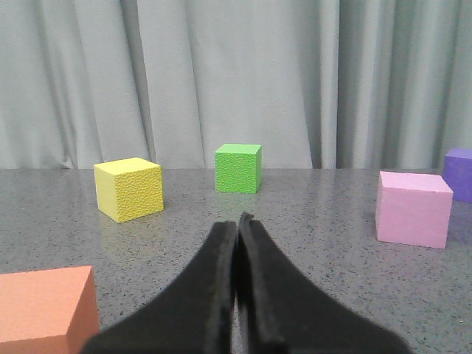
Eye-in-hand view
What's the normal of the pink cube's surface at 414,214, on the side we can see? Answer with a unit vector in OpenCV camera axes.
(-0.32, 0.27, -0.91)
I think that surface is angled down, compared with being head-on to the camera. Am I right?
yes
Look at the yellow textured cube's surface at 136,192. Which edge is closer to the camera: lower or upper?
upper
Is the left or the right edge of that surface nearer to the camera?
left
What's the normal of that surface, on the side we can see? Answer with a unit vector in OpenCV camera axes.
(0.66, 0.22, -0.72)
